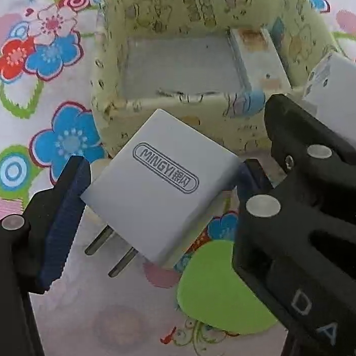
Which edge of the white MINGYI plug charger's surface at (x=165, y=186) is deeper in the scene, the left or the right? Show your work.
Normal (right, down, forward): [-0.16, -0.26, -0.95]
Result: left
